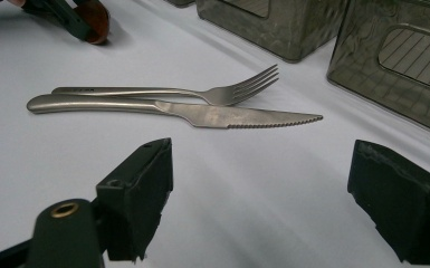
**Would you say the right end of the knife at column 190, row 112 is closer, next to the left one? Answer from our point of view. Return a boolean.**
True

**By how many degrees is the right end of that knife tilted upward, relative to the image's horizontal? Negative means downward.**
-6

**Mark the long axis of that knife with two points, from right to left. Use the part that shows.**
column 321, row 125 and column 27, row 96

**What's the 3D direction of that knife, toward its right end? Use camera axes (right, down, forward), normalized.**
x=0.98, y=0.11, z=-0.19

